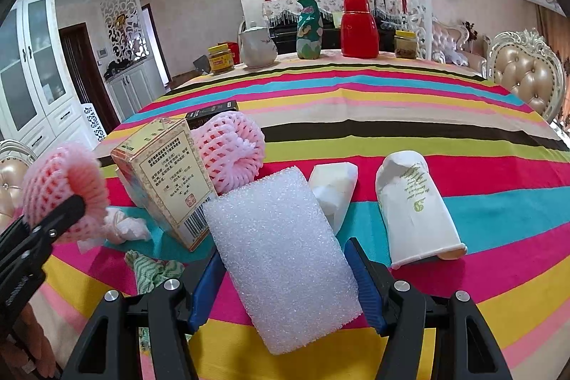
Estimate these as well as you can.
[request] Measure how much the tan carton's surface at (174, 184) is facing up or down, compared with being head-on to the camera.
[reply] down by 17°
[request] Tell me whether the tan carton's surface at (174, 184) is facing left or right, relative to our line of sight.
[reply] right
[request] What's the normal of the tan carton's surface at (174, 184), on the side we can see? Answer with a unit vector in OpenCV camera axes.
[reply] (0.84, 0.26, -0.48)
